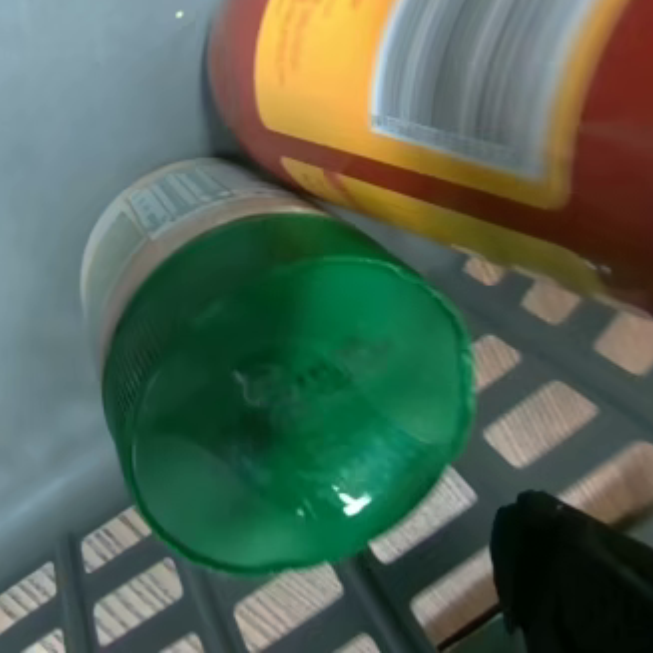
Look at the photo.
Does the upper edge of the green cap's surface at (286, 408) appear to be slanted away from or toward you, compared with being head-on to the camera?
toward
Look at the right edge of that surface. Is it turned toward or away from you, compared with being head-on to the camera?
away
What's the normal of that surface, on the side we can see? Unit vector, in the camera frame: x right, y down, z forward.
x=0.31, y=0.30, z=-0.90
